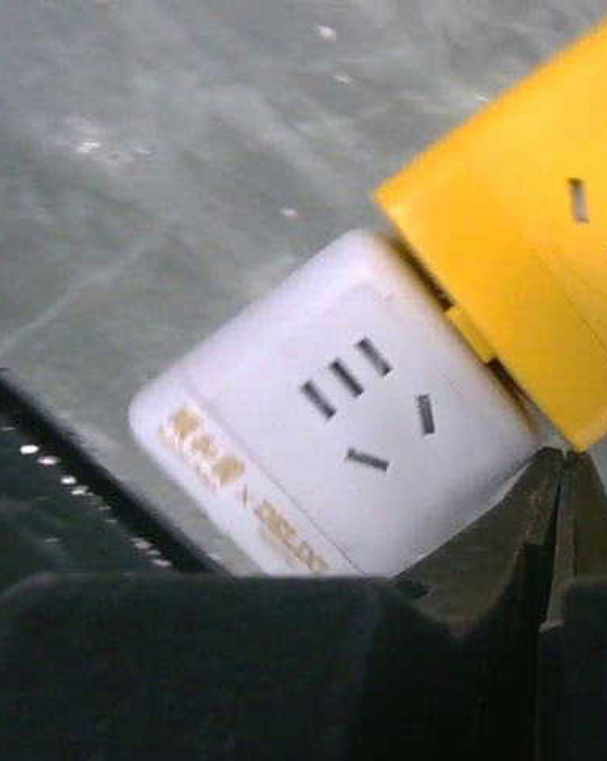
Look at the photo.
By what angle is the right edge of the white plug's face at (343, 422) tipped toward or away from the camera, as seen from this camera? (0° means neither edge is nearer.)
Toward the camera by 12 degrees.

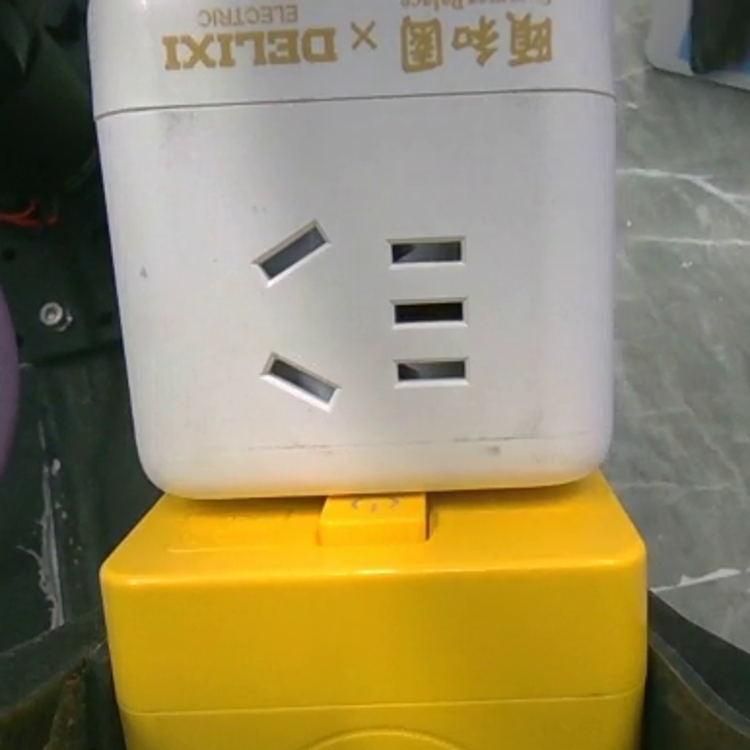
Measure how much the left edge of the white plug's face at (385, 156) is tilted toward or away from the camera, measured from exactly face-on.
Away from the camera by 3 degrees.

